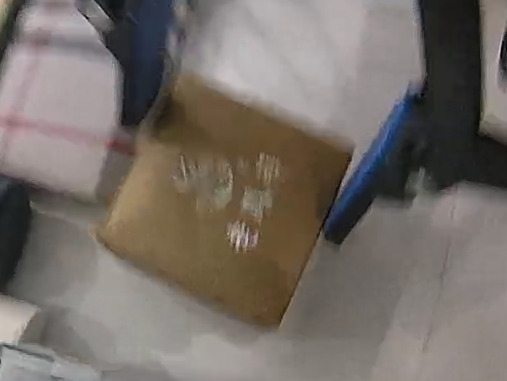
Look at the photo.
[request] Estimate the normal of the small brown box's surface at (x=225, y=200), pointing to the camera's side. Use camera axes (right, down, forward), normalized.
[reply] x=0.04, y=-0.16, z=-0.99
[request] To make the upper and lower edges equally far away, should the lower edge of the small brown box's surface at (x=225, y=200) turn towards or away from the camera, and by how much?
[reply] turn it 9 degrees away from the camera
